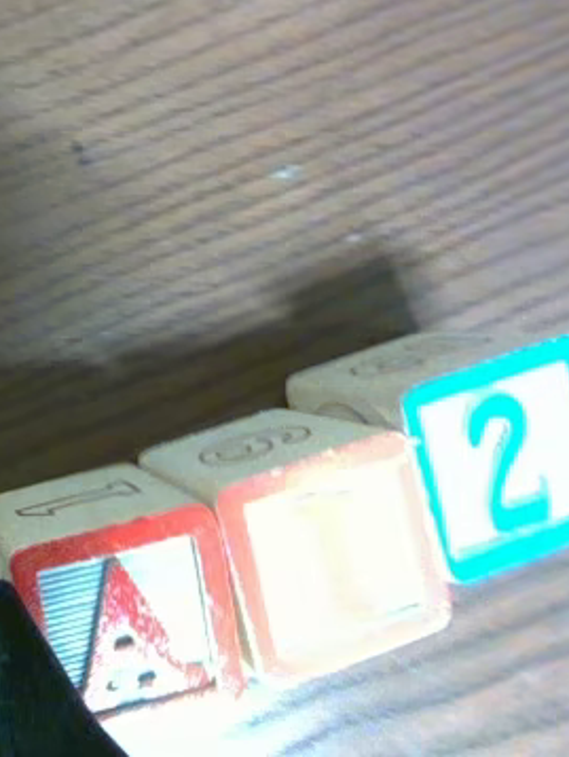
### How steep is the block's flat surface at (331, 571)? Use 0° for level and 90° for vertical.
4°

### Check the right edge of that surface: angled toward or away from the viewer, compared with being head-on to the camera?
Away from the viewer

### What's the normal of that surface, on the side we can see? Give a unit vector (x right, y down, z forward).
[0.55, -0.01, -0.84]

